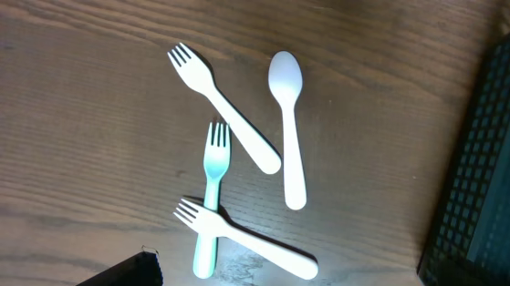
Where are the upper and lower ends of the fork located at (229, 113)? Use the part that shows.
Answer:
(174, 47) and (277, 170)
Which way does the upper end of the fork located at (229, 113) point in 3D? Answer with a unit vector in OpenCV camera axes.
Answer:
[-0.64, -0.77, 0.05]
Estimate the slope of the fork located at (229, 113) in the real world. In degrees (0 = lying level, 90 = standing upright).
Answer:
1 deg
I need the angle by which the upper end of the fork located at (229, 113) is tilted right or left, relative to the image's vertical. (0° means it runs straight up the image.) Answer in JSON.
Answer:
{"direction": "left", "degrees": 40}
